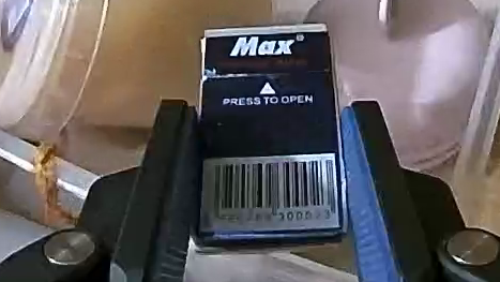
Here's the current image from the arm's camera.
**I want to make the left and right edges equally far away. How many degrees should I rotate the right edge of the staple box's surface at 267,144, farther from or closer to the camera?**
Turn it 1 degree farther from the camera

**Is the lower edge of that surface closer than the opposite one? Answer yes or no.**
Yes

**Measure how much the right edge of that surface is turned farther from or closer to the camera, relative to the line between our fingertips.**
2 degrees closer to the camera

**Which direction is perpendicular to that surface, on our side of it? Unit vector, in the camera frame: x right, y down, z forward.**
[-0.04, -0.44, -0.90]

